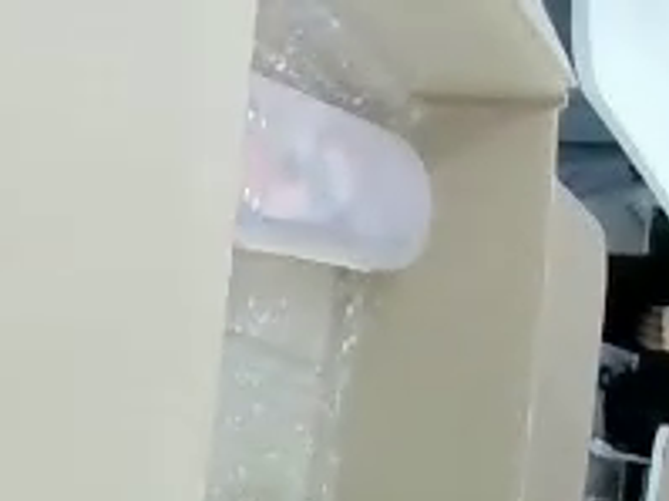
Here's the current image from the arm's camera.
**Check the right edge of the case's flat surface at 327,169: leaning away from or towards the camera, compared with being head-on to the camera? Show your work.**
Normal (right, down, forward): [0.81, -0.03, -0.59]
Result: away from the camera

